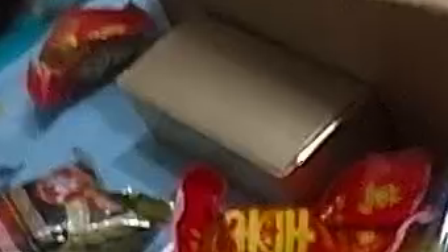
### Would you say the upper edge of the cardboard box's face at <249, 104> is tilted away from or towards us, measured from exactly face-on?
away

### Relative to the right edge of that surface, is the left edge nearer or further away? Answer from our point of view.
further away

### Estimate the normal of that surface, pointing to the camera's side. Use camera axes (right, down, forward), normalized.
[-0.39, -0.64, -0.66]

